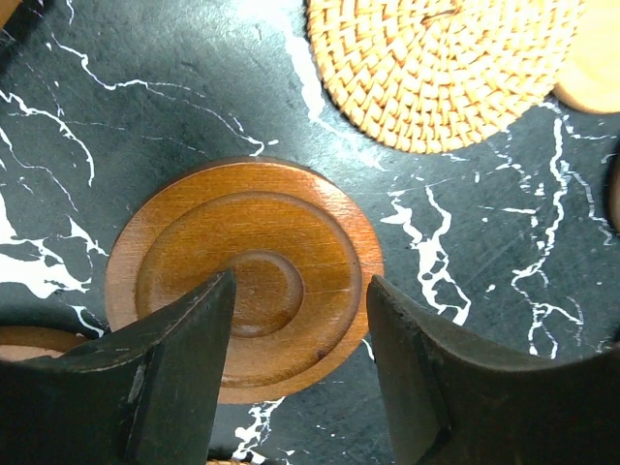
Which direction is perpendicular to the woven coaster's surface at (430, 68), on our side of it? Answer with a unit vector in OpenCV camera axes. [0.14, 0.40, -0.90]
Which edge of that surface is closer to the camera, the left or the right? left
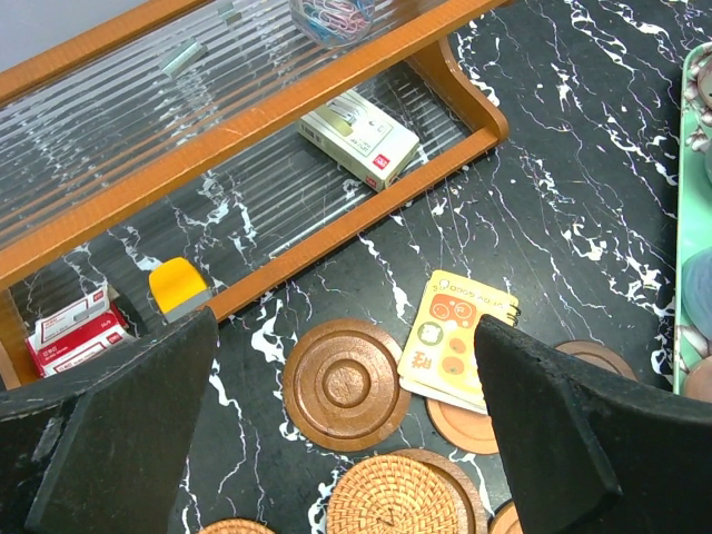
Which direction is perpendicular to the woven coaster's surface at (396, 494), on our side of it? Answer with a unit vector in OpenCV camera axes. [-0.01, -0.34, -0.94]
